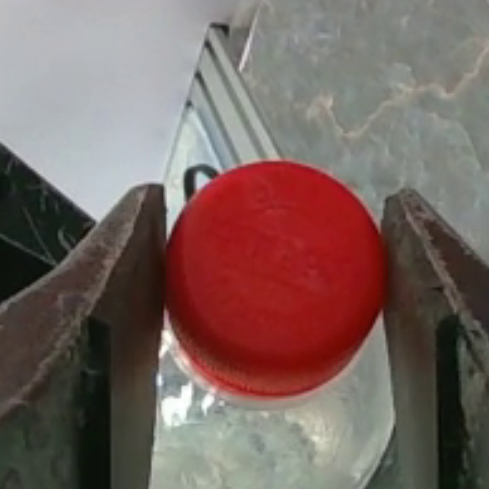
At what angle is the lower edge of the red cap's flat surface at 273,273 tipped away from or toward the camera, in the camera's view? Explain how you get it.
Normal (right, down, forward): x=0.00, y=-0.27, z=-0.96
Result: 14° toward

